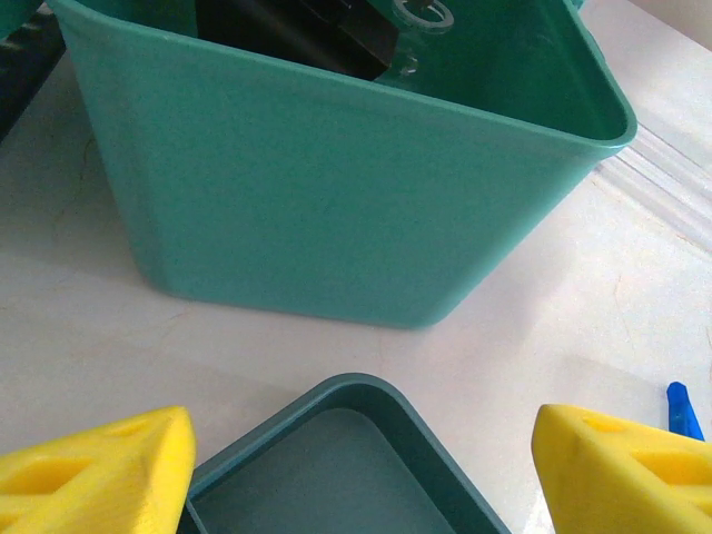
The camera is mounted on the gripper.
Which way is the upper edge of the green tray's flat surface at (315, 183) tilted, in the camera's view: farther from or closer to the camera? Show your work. Normal (right, down, forward): x=-0.02, y=0.84, z=-0.54
Result: Closer to the camera.
